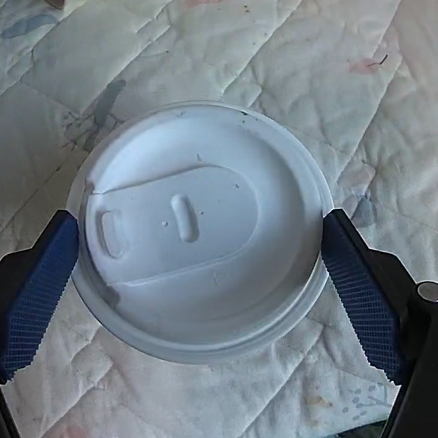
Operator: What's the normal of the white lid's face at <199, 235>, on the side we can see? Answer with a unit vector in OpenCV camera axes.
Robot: [0.02, -0.16, -0.99]
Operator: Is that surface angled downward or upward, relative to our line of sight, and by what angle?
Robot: 7 deg up.
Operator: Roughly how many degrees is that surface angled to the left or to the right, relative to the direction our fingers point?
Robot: 3 deg left.
